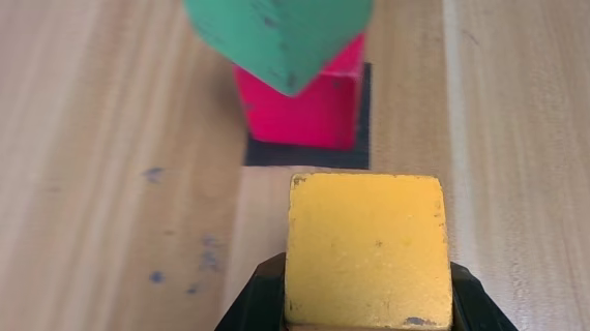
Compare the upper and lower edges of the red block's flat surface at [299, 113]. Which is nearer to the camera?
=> The upper edge
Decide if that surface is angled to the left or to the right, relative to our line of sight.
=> To the left
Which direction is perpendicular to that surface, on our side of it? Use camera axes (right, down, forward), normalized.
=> (-0.17, 0.84, -0.52)
